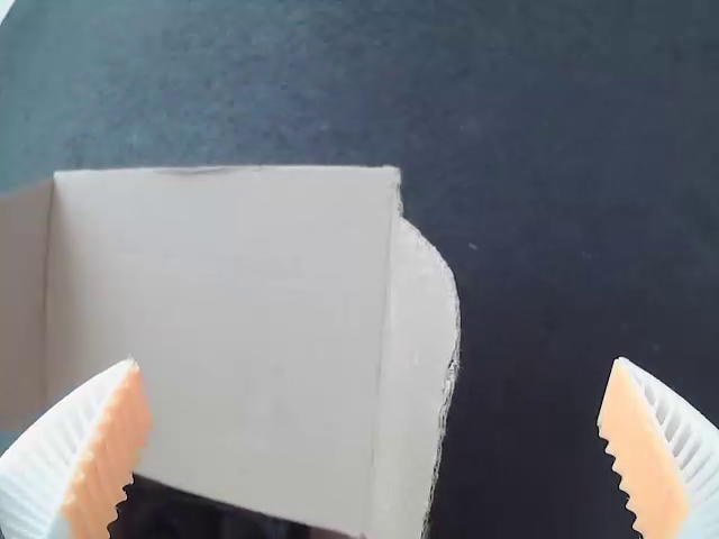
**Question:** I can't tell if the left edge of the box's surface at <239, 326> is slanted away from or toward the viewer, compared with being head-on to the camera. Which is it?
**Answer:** Away

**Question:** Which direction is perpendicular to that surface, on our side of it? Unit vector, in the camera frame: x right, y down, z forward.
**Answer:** (-0.28, -0.04, -0.96)

